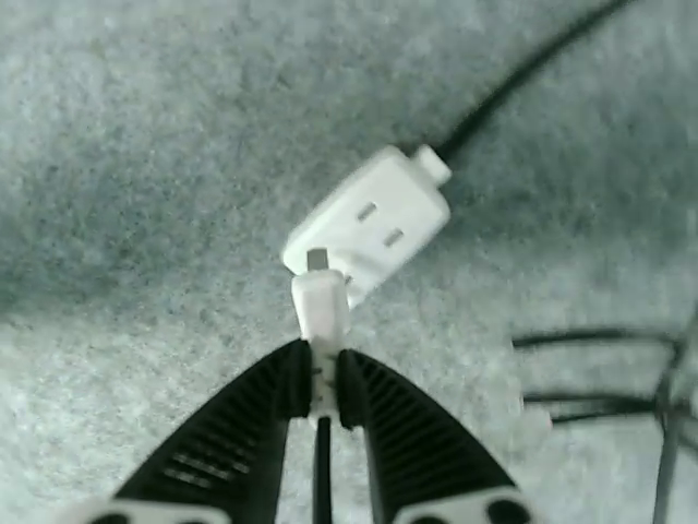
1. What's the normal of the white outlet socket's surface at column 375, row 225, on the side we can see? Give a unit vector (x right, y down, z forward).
[0.03, 0.39, -0.92]
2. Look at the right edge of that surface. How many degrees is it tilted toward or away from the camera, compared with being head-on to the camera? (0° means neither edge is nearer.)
5 degrees away
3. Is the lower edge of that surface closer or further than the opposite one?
Further
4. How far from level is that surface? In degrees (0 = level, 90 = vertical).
3 degrees
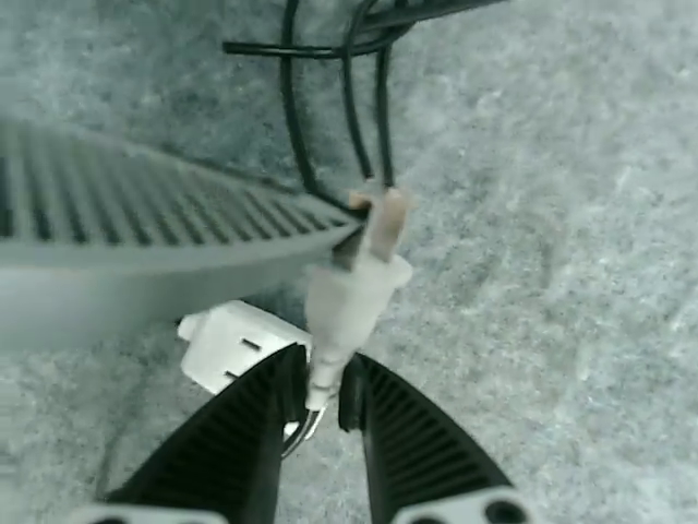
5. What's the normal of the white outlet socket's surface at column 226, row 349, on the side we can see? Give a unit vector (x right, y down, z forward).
[-0.08, -0.02, -1.00]
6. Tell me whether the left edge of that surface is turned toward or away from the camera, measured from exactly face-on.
Away
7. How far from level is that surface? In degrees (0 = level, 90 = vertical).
5 degrees
